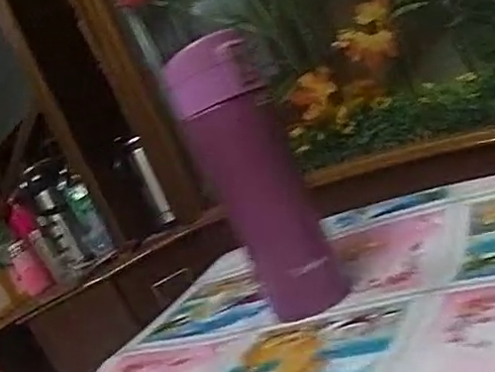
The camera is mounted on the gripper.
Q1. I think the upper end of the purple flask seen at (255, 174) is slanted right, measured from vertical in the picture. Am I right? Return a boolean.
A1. False

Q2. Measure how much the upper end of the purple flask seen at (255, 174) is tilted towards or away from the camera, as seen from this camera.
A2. Towards by 7°

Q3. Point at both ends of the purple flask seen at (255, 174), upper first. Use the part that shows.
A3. (193, 40) and (315, 313)

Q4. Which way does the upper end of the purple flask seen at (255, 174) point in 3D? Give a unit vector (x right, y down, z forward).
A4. (-0.40, -0.91, -0.12)

